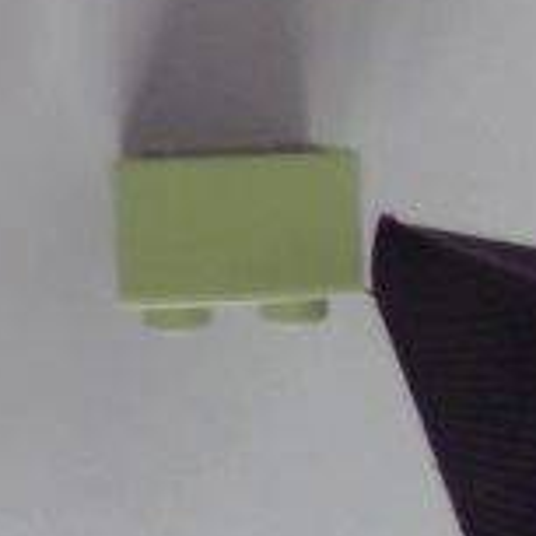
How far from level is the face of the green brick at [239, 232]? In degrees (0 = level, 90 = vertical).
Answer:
1 deg.
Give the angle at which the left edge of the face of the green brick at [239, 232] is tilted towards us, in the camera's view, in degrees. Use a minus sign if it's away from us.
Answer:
7
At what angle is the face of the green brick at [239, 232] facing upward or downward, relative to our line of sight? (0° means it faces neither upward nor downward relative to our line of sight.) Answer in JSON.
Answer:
{"direction": "down", "degrees": 8}
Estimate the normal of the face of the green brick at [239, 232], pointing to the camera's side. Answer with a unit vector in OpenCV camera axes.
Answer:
[0.15, 0.19, -0.97]
